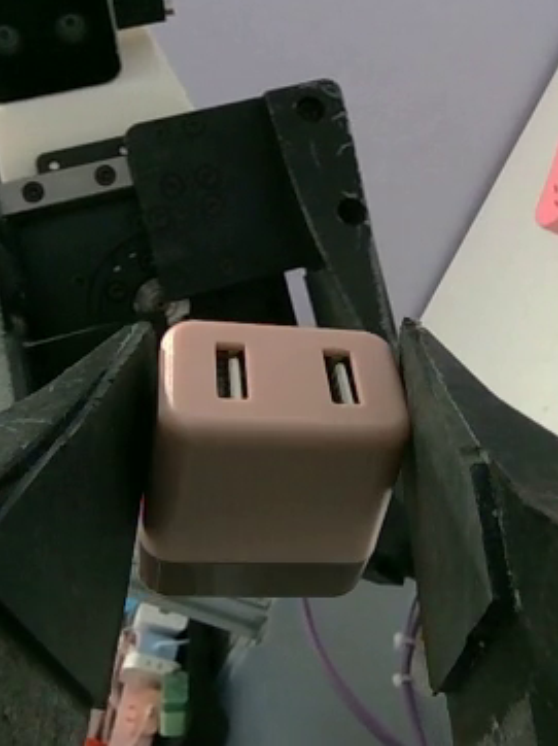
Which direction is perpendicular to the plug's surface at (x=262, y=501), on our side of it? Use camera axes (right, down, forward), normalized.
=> [0.11, 0.64, -0.76]
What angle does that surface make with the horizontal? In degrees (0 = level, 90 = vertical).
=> 85°
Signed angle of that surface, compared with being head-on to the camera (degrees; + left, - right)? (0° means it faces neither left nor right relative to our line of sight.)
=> -8
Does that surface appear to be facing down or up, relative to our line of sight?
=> down
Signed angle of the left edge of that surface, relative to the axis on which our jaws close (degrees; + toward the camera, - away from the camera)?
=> 8
